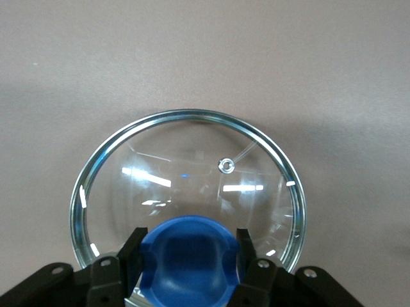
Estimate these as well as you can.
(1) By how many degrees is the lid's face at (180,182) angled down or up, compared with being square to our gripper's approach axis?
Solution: 6° down
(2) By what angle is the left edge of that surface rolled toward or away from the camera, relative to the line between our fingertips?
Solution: 1° away from the camera
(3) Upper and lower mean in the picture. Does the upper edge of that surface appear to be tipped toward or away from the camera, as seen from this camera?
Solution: toward the camera
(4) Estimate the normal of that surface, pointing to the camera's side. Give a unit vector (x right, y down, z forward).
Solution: [-0.03, 0.17, -0.98]
